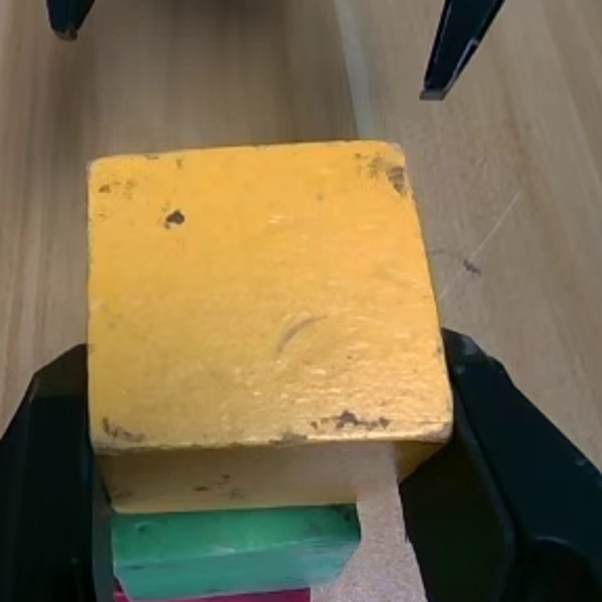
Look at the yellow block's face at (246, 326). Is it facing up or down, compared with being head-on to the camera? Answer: up
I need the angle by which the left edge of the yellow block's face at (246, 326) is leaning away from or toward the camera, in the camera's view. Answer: toward by 3°
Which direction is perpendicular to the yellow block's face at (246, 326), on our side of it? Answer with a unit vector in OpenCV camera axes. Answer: [0.10, -0.41, -0.91]
